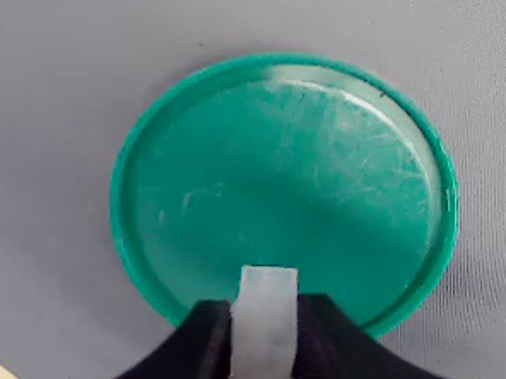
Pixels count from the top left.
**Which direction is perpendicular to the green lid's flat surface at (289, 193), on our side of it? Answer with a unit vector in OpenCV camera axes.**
[-0.17, 0.33, -0.93]

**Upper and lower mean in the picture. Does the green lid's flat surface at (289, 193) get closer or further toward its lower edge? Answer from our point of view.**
further

